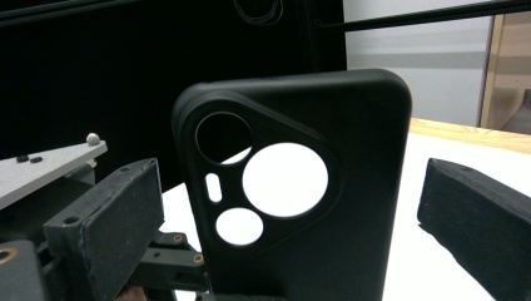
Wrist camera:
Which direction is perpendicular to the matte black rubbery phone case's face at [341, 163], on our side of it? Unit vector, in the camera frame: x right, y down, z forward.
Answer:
[-0.05, 0.33, -0.94]
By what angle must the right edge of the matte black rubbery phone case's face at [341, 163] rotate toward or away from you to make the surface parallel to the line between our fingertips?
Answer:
Turn it away from me by 3°
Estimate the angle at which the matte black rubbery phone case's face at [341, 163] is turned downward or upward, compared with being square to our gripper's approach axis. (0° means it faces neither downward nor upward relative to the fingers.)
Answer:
Downward by 1°
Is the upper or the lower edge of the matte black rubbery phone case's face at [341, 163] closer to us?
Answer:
The upper edge
